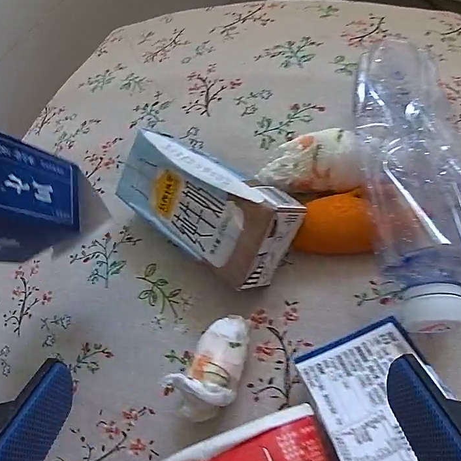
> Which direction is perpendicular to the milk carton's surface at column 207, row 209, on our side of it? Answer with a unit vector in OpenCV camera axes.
(-0.63, 0.01, -0.78)
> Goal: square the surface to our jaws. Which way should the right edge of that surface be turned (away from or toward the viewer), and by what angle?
Turn it away from the viewer by 39°
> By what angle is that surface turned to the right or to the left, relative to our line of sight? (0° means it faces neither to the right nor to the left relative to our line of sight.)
To the left by 42°
